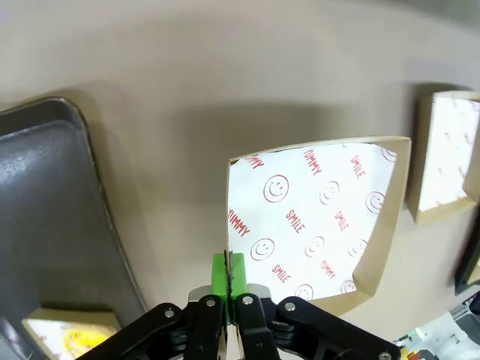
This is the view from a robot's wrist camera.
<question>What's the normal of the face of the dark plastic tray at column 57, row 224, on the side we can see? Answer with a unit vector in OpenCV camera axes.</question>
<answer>[0.16, 0.37, -0.92]</answer>
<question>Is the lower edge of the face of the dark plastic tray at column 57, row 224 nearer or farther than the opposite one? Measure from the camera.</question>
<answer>Farther.</answer>
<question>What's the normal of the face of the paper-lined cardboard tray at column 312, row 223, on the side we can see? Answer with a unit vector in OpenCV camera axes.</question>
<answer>[0.32, 0.27, -0.91]</answer>
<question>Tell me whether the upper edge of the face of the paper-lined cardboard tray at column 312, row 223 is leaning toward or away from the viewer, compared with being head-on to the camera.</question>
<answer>Toward.</answer>
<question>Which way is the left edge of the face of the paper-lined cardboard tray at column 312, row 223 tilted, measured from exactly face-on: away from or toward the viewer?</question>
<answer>Toward.</answer>
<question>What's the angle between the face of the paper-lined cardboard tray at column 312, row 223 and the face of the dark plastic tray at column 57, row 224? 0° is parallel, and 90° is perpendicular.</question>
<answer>11 deg.</answer>
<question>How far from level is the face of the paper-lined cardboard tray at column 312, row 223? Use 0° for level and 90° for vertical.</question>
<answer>10 deg.</answer>
